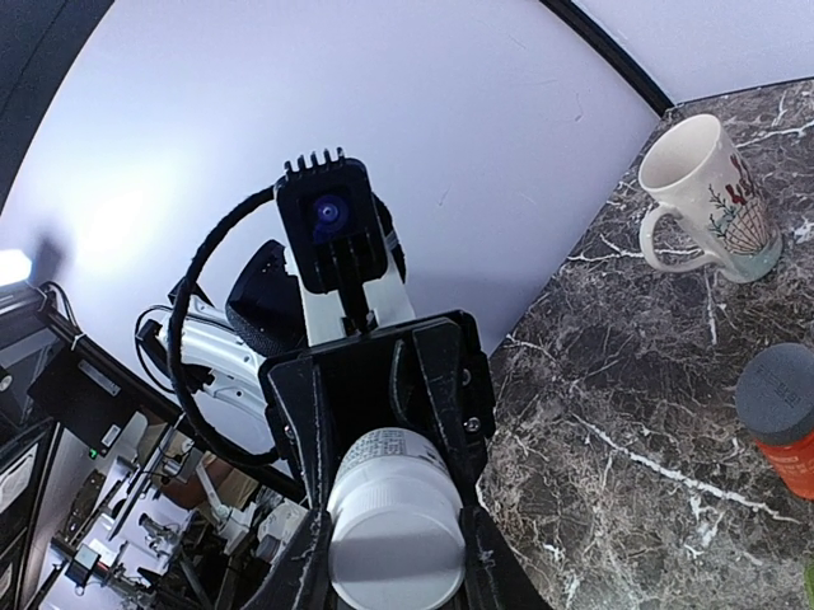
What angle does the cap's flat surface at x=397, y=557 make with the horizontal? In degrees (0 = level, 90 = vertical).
76°
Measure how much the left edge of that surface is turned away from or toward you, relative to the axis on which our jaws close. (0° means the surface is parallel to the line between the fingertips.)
0°
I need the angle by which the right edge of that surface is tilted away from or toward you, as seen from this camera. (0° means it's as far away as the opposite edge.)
0°
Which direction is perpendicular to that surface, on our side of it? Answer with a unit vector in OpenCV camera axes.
[0.03, -0.08, -1.00]
